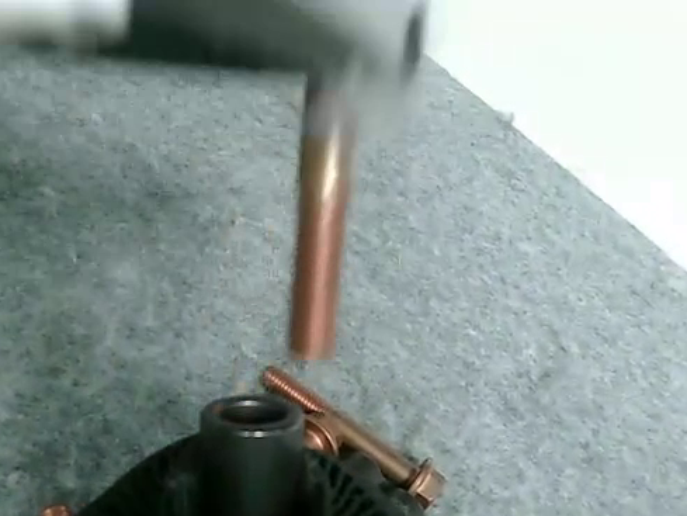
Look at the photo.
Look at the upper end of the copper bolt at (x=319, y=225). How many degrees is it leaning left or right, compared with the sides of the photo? 4 degrees right
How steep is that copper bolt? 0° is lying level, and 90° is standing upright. 47 degrees
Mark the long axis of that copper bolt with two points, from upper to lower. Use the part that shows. (x=329, y=81) and (x=310, y=358)
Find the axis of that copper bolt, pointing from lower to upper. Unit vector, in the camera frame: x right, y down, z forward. (0.07, -1.00, -0.03)
